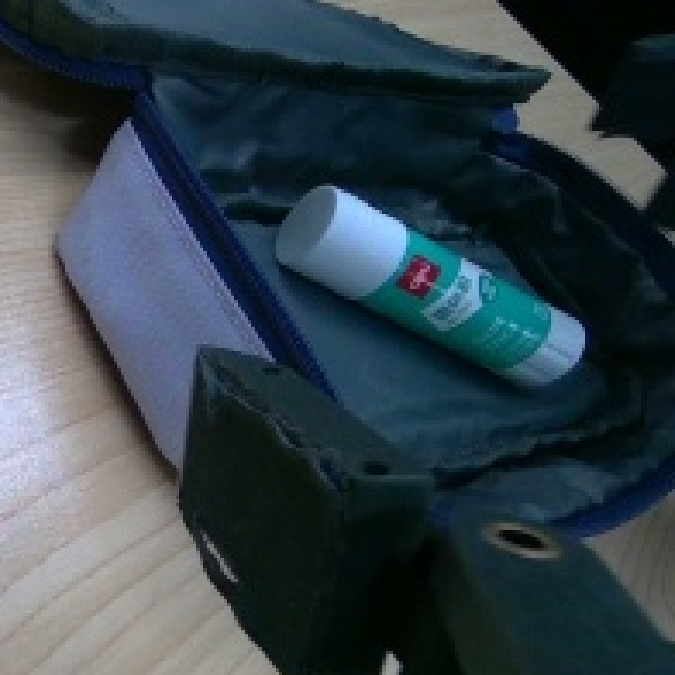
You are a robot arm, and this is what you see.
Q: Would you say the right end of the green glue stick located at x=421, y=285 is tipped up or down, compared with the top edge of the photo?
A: Down.
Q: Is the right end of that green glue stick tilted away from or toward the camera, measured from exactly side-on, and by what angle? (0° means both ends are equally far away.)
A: 37 degrees away.
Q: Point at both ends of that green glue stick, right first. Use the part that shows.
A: x=574, y=365 and x=288, y=215
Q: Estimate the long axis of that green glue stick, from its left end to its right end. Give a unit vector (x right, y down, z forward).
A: x=0.73, y=0.41, z=0.55
